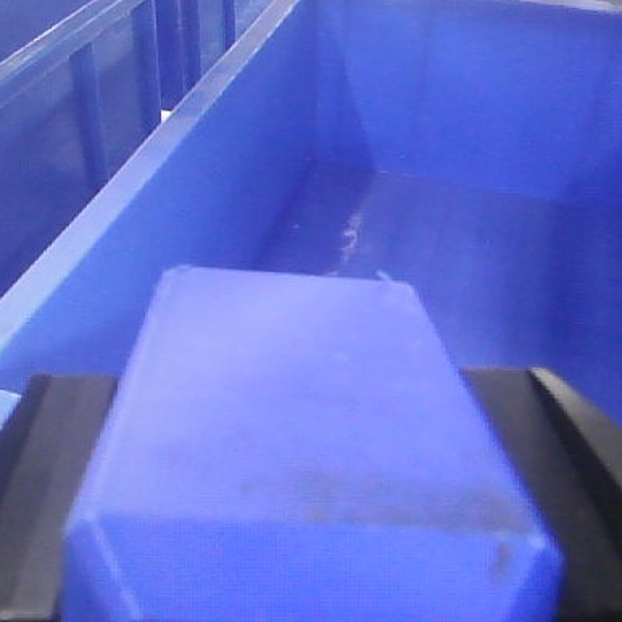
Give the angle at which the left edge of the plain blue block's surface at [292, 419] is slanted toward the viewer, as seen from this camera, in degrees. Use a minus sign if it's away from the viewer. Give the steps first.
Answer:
Normal (right, down, forward): [0.07, -0.89, -0.45]
Result: 6
